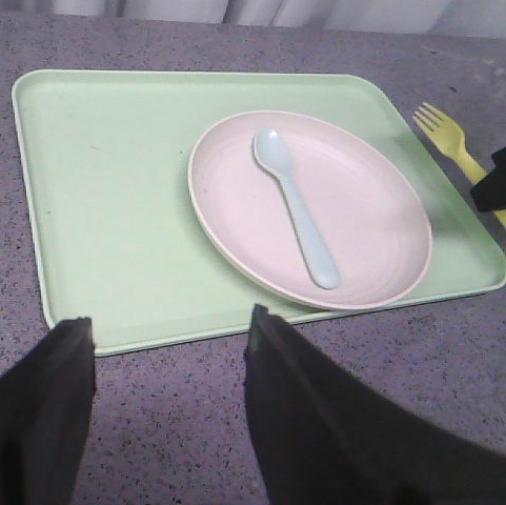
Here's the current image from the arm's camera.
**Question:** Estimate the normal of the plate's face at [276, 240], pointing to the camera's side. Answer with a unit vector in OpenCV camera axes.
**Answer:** (0.33, -0.58, -0.75)

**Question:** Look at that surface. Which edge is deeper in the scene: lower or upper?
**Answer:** Upper

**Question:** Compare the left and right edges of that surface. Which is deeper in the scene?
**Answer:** Right

